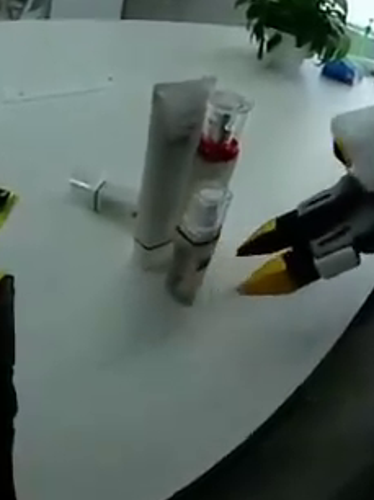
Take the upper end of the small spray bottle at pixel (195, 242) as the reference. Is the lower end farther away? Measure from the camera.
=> yes
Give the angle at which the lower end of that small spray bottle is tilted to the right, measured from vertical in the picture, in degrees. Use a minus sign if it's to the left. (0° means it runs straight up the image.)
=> -17
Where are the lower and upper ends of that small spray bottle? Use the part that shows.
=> (177, 302) and (214, 182)
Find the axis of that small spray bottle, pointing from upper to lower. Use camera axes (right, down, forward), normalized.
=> (-0.21, 0.72, 0.66)
